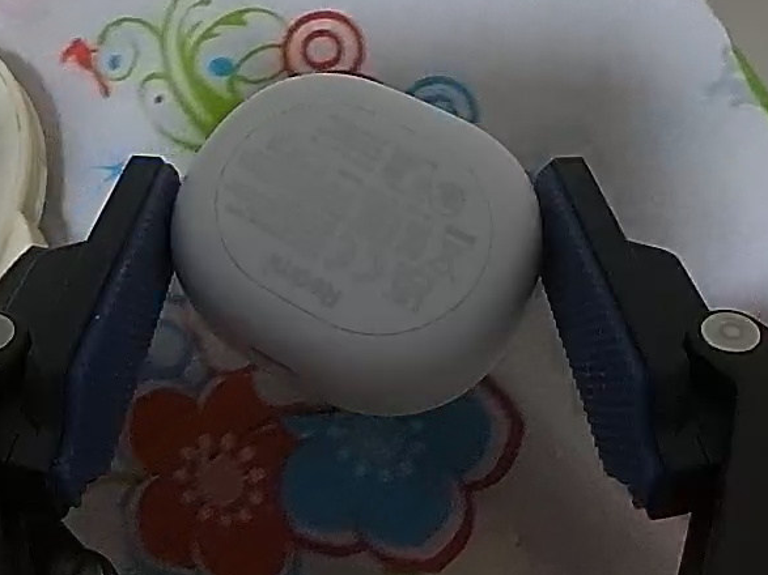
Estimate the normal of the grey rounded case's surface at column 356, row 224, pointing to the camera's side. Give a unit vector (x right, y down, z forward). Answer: x=-0.04, y=-0.29, z=-0.96
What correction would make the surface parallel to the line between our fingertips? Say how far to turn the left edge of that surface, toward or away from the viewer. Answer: Turn it toward the viewer by 4 degrees
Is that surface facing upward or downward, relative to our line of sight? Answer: Up
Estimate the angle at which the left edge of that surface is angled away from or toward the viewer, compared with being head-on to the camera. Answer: Away by 4 degrees
